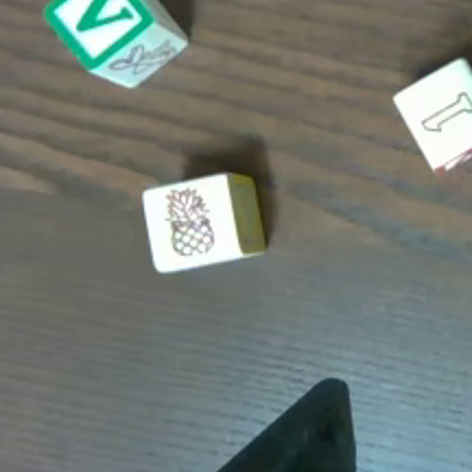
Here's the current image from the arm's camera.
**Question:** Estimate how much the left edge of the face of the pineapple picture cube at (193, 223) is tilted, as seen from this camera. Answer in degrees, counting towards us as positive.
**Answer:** -22

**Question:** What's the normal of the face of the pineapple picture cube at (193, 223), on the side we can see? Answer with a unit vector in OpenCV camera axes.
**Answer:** (-0.33, 0.02, -0.94)

